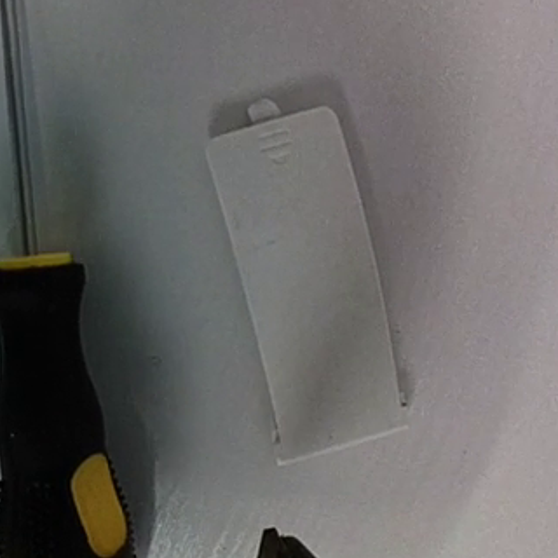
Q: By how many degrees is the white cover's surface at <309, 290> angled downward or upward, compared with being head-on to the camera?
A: 12 degrees down
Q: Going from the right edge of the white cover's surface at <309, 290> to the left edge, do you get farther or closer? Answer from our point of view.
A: closer
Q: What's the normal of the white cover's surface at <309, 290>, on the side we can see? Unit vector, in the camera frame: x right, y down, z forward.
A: [0.17, 0.19, -0.97]
